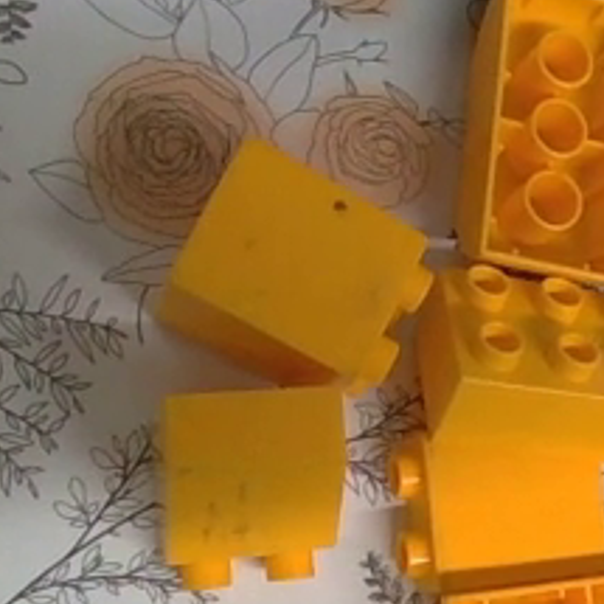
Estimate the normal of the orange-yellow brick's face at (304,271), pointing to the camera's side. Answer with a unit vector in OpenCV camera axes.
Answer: (0.19, -0.21, -0.96)
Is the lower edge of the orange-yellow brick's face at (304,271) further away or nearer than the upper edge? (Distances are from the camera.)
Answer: nearer
